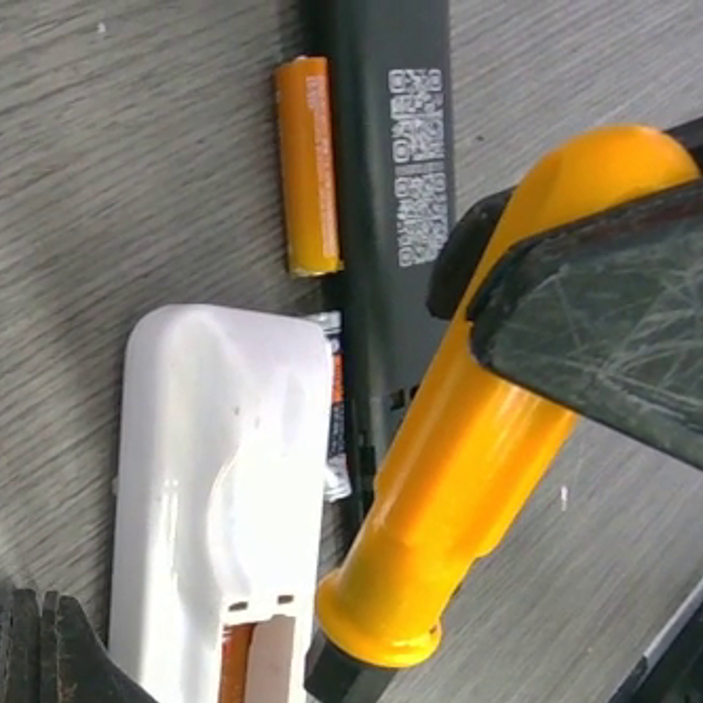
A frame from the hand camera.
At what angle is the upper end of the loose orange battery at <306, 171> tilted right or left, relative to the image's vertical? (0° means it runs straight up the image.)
3° left
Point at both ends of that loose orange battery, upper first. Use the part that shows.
<300, 56> and <312, 277>
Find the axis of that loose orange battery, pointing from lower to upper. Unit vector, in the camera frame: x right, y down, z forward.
x=-0.06, y=-0.99, z=-0.08
